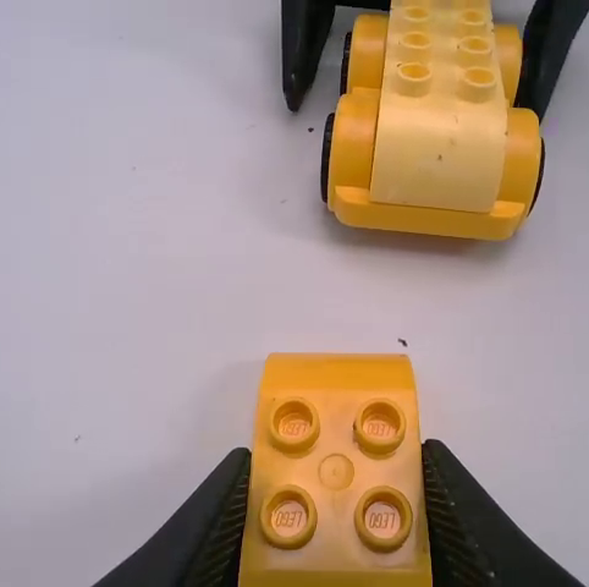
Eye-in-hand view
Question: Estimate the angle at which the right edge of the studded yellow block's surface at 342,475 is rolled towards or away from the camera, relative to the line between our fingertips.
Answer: 0°.

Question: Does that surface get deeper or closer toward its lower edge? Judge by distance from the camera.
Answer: Closer.

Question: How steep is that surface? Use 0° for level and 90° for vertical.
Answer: 1°.

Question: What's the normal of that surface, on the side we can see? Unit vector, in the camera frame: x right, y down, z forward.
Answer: [-0.07, -0.56, -0.83]

